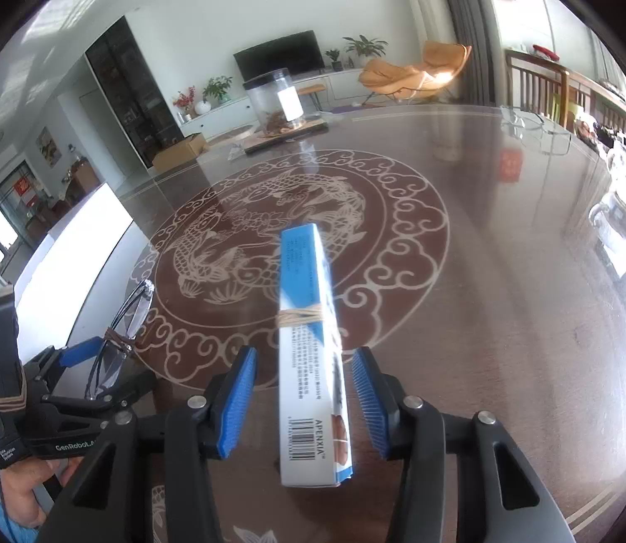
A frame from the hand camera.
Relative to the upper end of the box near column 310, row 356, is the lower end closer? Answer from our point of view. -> Yes
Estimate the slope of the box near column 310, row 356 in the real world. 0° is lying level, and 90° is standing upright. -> 0°
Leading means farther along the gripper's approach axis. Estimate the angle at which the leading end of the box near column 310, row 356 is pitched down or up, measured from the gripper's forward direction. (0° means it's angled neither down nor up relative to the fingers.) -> 36° up
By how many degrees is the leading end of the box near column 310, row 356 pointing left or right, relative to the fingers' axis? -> 3° left
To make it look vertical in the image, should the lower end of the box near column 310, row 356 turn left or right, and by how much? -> Turn it 3° left
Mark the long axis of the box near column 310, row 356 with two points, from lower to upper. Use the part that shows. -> column 317, row 487 and column 301, row 224
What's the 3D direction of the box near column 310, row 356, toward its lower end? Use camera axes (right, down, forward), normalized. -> x=0.07, y=0.74, z=-0.67
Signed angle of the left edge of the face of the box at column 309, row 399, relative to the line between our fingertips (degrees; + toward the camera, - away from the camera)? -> -15
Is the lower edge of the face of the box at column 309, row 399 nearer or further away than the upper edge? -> Nearer
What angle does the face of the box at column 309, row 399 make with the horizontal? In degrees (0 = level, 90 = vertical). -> 1°
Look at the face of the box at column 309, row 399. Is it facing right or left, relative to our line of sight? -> Left
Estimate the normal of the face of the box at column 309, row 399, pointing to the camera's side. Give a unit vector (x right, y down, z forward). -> x=-0.22, y=-0.63, z=-0.74
